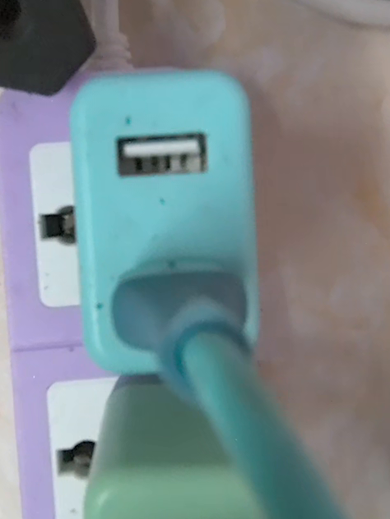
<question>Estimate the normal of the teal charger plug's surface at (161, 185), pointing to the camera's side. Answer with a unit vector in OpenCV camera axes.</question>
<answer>(0.03, 0.04, -1.00)</answer>
